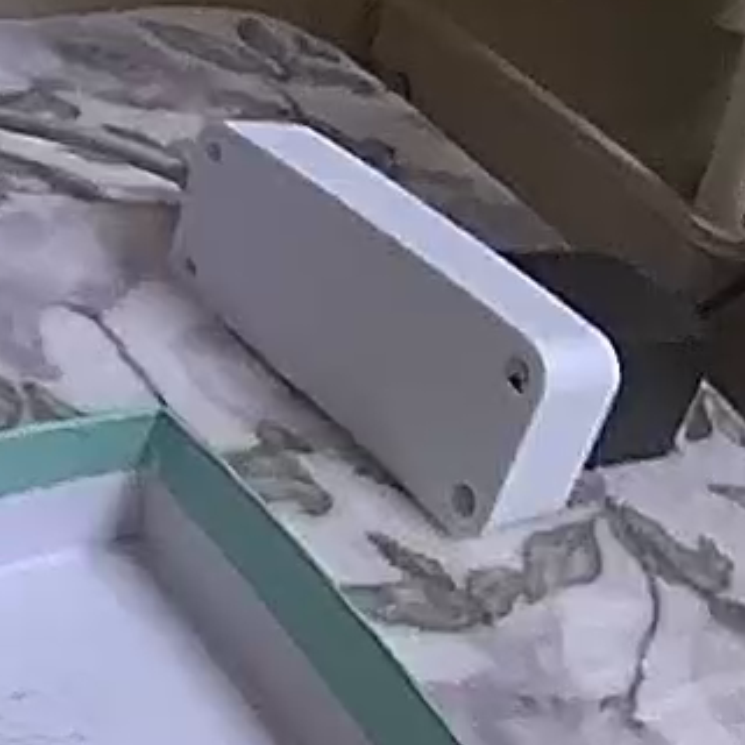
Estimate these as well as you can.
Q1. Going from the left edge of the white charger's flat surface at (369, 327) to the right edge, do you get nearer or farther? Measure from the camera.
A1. nearer

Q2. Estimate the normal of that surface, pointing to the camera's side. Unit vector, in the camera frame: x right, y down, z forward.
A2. (-0.68, 0.07, -0.73)

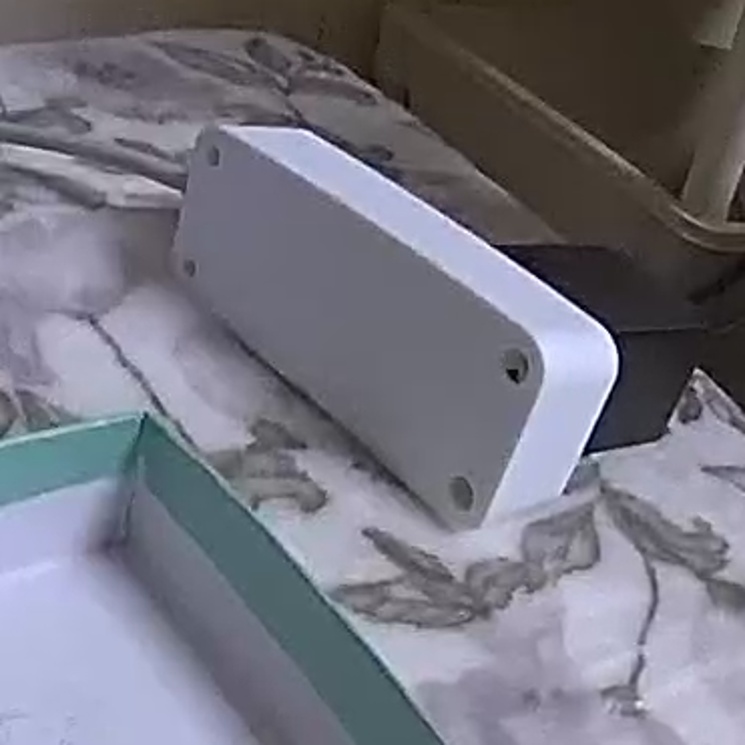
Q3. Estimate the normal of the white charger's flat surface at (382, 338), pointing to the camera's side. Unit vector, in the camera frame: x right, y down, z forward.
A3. (-0.68, 0.09, -0.73)

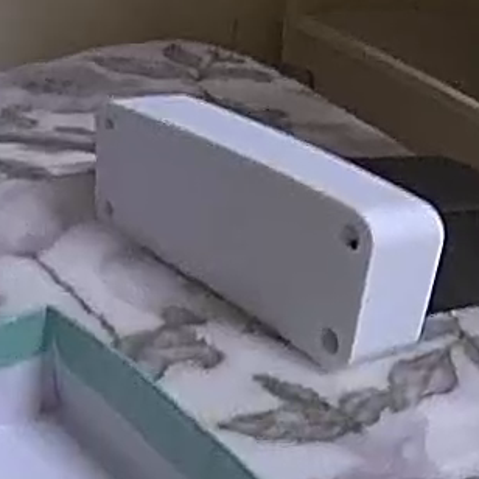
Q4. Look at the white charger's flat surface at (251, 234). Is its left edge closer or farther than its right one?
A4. farther

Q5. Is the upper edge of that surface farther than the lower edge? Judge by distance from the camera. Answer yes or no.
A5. no

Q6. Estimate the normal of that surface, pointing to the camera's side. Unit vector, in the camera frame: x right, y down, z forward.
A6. (-0.75, 0.15, -0.65)

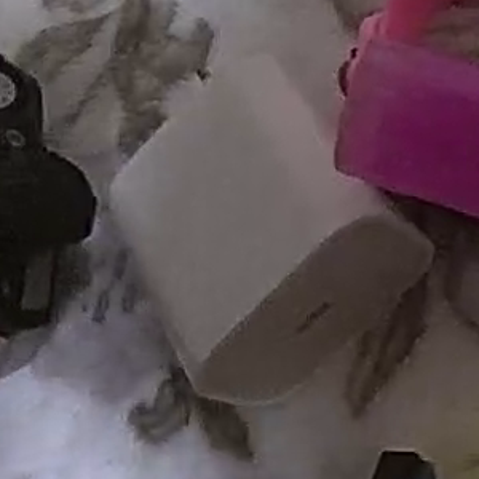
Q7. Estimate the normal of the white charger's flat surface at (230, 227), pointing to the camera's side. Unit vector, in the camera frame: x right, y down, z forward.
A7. (-0.60, -0.27, -0.75)

